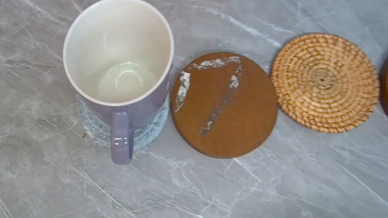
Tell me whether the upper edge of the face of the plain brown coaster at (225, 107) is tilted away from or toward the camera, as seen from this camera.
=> Away
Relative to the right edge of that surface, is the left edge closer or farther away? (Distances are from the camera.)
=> Closer
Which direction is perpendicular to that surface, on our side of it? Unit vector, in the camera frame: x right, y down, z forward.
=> (0.14, -0.34, -0.93)
